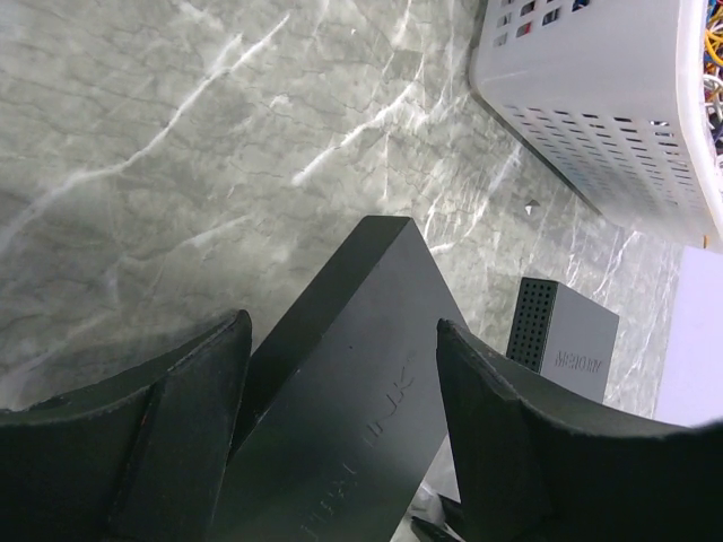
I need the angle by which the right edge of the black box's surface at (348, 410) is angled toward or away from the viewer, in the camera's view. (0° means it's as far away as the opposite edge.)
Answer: 43 deg away
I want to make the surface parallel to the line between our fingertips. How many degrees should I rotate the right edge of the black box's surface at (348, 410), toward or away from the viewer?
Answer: Turn it 43 deg toward the viewer
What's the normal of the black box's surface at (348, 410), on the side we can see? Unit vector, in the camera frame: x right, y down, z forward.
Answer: x=0.67, y=0.06, z=-0.74
